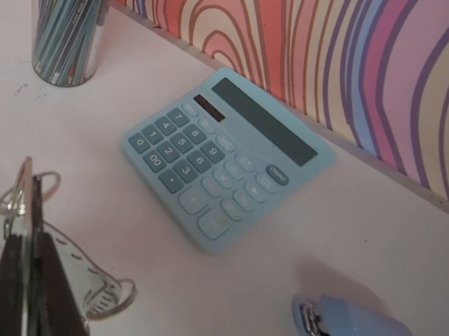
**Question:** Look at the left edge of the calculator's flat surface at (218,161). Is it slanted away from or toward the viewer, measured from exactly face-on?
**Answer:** Toward

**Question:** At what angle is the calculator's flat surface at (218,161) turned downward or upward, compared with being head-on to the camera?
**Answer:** Up by 25°

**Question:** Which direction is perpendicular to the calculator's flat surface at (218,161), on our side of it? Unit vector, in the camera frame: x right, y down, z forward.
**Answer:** (0.32, -0.39, -0.87)

